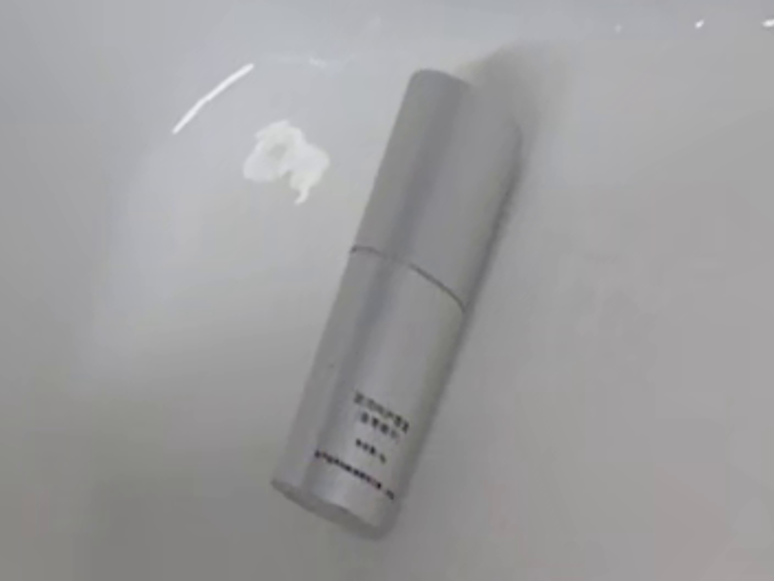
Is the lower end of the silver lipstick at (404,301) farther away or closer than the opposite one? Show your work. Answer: Ends: lower (334,522); upper (483,56)
Axis, upper to lower (right, down, forward): [-0.35, 0.89, -0.29]
Result: closer
